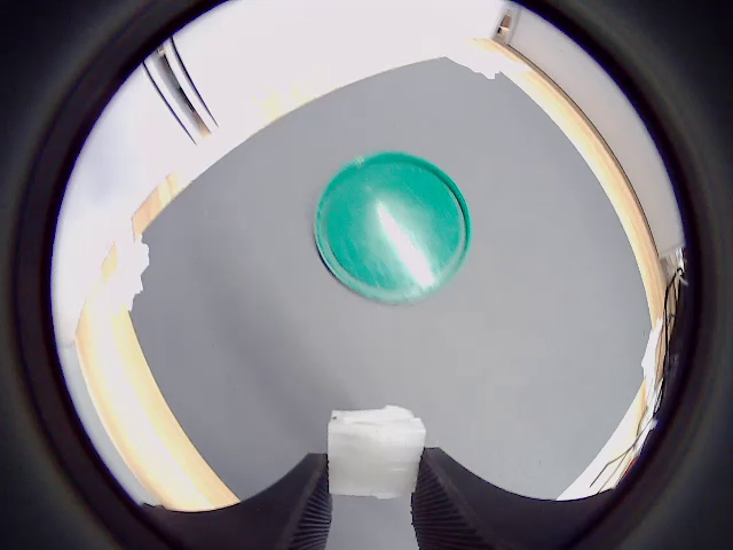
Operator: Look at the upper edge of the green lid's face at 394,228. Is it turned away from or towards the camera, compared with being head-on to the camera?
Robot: away
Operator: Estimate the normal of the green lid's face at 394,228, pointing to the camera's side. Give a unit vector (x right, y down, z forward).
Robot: (0.01, -0.18, -0.98)
